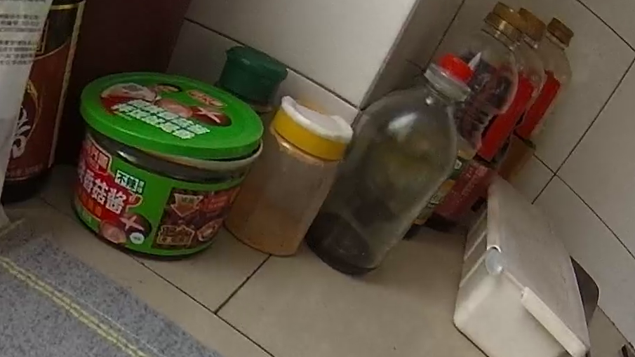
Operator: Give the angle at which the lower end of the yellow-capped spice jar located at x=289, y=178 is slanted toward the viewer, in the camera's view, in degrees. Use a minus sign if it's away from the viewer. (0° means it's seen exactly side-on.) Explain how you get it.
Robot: Ends: lower x=258, y=250; upper x=320, y=107
Axis, upper to lower (right, down, forward): (-0.41, 0.86, 0.31)
Result: -20
